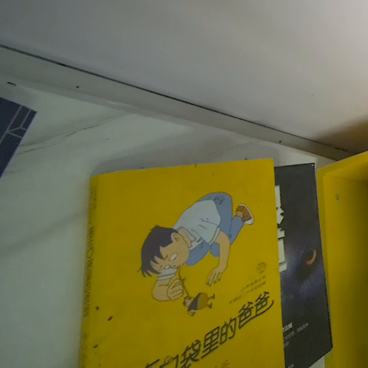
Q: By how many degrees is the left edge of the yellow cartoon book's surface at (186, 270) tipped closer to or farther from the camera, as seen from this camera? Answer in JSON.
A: {"direction": "closer", "degrees": 24}
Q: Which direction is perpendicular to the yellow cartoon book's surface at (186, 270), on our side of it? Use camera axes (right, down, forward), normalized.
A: [0.39, -0.18, -0.90]
